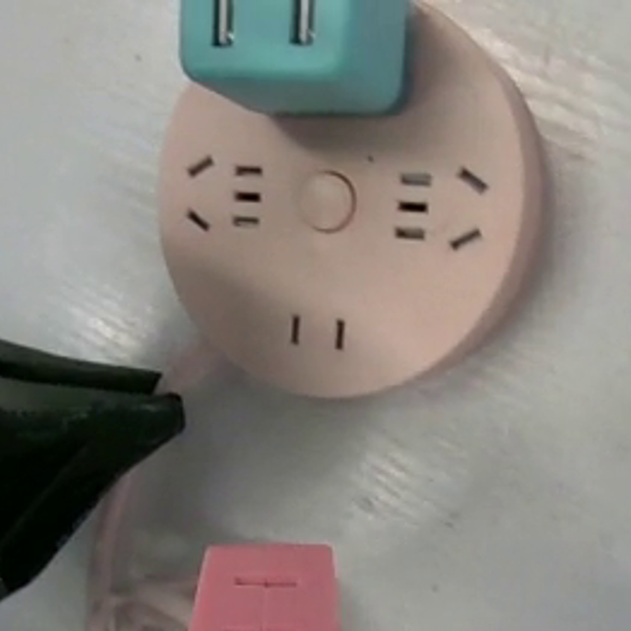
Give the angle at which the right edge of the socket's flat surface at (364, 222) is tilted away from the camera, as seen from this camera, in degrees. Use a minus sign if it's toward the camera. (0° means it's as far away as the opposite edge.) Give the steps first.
Normal (right, down, forward): [-0.34, 0.02, -0.94]
Result: -17
